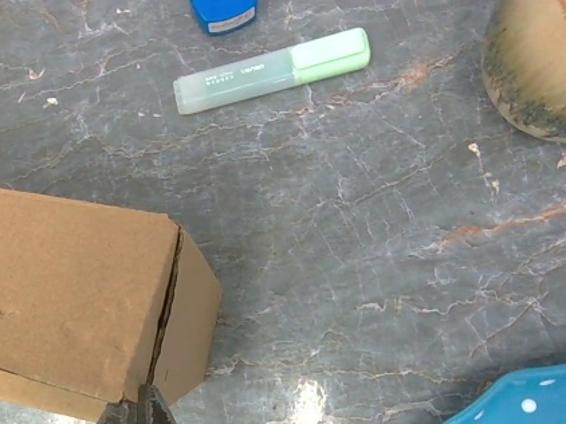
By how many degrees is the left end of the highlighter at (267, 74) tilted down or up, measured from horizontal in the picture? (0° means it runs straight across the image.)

down by 16 degrees

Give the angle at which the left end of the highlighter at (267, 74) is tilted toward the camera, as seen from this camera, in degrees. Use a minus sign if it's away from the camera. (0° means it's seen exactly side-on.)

5

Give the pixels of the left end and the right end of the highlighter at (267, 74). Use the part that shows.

(176, 100) and (369, 44)

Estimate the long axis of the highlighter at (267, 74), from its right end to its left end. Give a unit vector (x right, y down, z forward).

x=-0.98, y=0.21, z=-0.06

